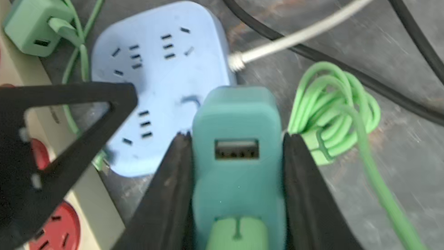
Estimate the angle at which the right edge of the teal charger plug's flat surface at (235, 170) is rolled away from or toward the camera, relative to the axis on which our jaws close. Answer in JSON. {"direction": "away", "degrees": 1}
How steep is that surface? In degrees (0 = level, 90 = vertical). 13°.
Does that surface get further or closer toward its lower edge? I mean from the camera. Further.
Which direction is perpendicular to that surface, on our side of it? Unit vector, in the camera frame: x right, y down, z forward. [-0.03, 0.24, -0.97]
